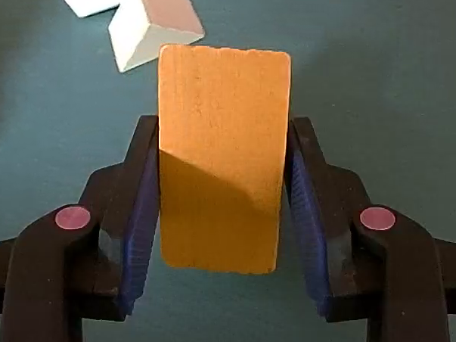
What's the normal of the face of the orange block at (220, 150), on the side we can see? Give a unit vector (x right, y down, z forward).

(-0.06, 0.34, -0.94)

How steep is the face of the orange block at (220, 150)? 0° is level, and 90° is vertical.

45 deg

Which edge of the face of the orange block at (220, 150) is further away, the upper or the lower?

lower

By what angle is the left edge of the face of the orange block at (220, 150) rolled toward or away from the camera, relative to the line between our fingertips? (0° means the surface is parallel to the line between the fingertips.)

4 deg away

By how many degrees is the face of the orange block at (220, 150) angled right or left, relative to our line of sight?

4 deg left

